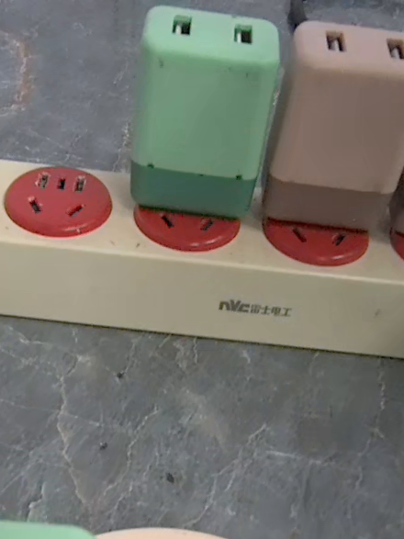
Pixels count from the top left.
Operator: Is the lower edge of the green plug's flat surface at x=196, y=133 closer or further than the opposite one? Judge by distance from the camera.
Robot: Further
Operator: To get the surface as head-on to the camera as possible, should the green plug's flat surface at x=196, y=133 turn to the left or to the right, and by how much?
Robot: Turn it to the right by 4°
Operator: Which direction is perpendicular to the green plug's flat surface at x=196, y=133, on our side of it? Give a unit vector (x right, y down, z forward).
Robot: x=-0.05, y=0.55, z=-0.83
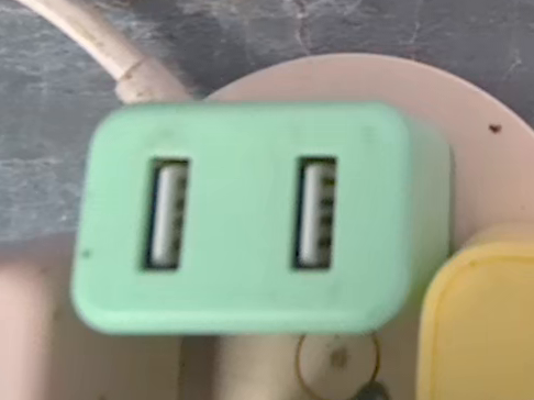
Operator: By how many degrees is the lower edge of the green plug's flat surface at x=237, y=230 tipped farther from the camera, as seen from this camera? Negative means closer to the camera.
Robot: 2
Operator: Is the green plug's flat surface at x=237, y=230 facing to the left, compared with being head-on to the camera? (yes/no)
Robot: Yes
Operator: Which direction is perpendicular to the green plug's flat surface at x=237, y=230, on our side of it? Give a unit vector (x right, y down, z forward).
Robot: x=-0.33, y=0.01, z=-0.94
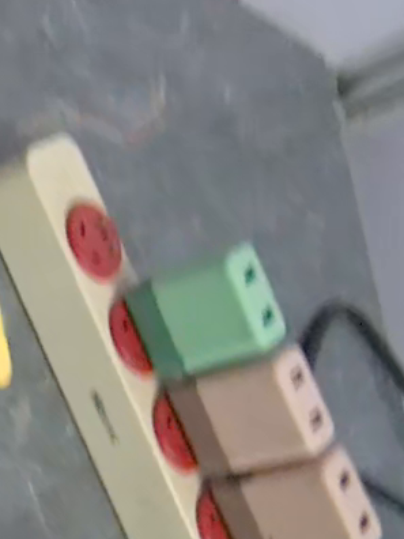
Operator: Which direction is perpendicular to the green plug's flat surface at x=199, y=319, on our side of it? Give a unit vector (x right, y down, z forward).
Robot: x=-0.37, y=0.18, z=-0.91
